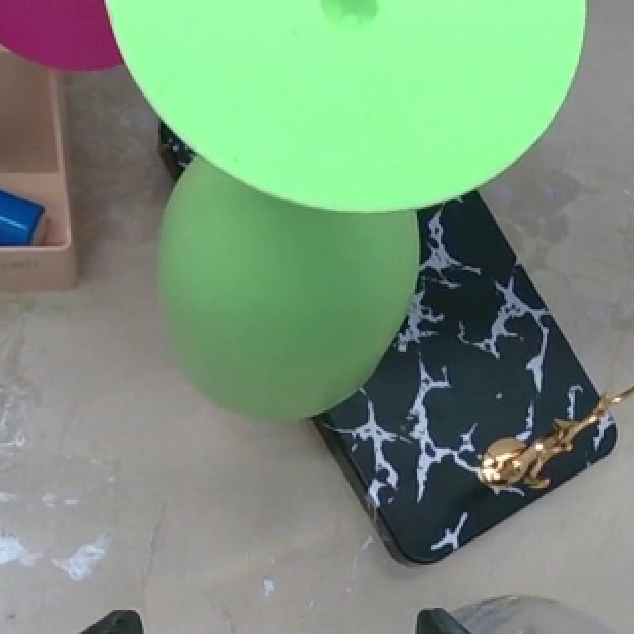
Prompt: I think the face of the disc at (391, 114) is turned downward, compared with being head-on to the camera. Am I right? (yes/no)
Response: no

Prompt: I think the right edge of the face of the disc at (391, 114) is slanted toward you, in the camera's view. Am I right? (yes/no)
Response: no

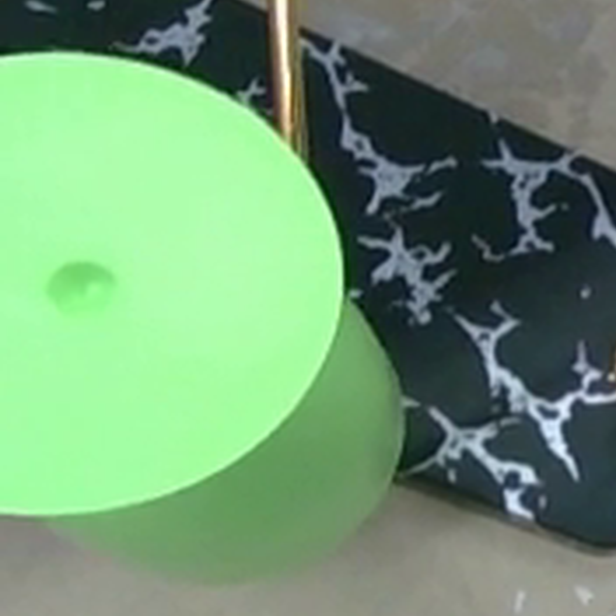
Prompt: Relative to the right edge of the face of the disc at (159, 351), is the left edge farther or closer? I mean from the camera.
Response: farther

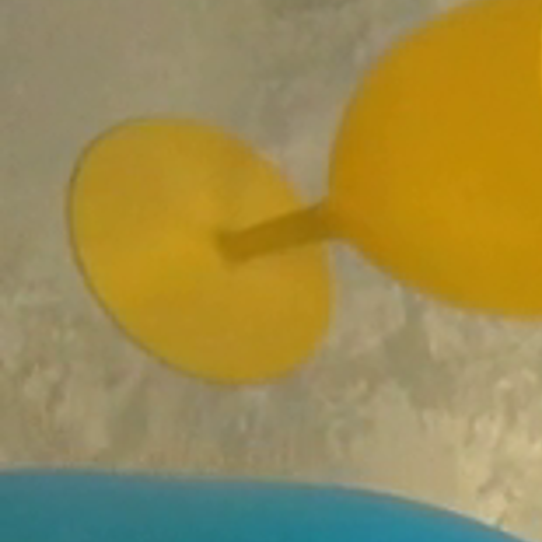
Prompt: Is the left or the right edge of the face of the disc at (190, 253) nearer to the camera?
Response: left

